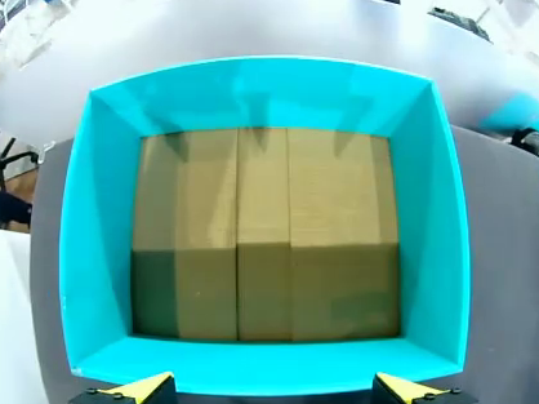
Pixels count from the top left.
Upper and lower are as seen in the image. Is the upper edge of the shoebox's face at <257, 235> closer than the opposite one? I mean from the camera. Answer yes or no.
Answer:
no
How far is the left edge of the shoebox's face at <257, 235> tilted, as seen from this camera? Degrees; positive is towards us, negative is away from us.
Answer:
-3
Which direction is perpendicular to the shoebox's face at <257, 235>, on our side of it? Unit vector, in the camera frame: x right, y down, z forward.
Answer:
x=-0.01, y=-0.26, z=-0.97
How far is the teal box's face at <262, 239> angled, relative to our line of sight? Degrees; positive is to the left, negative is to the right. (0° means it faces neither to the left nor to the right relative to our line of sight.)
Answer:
2
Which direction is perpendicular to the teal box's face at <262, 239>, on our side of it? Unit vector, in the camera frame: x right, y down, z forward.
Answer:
x=-0.01, y=-0.26, z=-0.97
